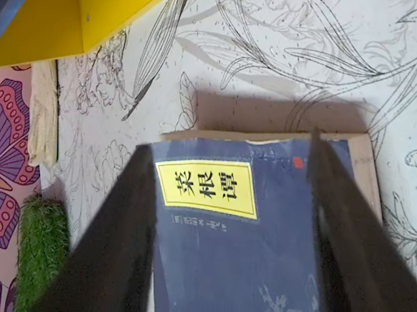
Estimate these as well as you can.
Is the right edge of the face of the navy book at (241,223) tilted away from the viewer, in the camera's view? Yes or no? No.
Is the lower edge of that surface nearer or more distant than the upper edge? More distant.
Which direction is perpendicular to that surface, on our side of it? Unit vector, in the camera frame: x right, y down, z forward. x=-0.73, y=0.22, z=-0.65
